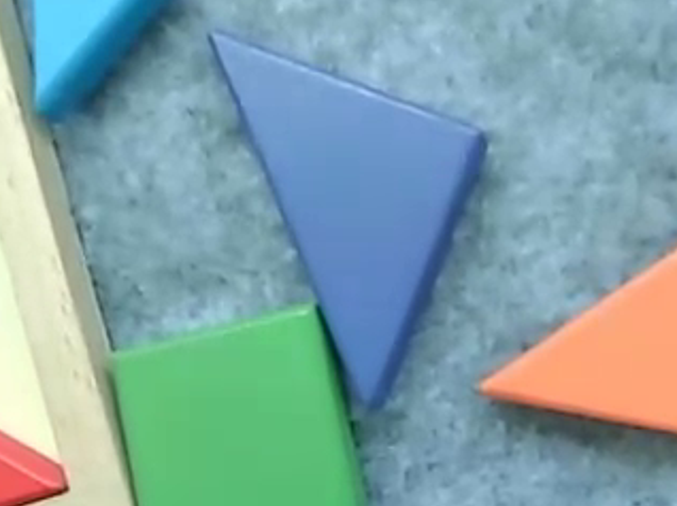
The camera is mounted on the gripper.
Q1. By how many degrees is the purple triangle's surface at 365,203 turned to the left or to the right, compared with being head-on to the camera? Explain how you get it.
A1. Normal (right, down, forward): x=-0.24, y=-0.15, z=-0.96
Result: 12° left

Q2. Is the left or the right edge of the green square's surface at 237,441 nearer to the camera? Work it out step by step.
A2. Normal (right, down, forward): x=-0.25, y=-0.16, z=-0.95
Result: right

